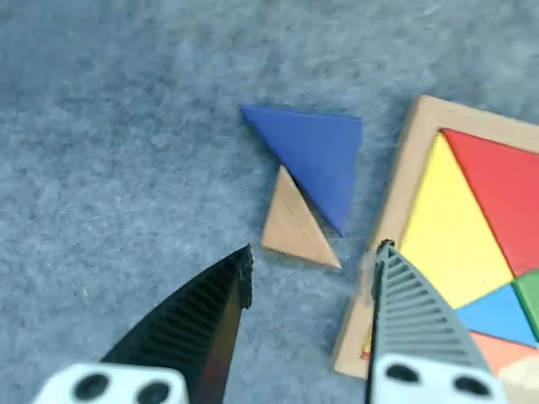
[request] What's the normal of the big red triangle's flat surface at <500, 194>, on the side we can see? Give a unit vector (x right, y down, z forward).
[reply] (0.03, 0.19, -0.98)
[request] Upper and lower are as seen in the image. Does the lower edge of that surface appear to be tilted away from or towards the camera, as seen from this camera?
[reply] Away
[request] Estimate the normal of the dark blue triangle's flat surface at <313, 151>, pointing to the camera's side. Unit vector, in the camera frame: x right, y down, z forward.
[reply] (0.04, 0.19, -0.98)
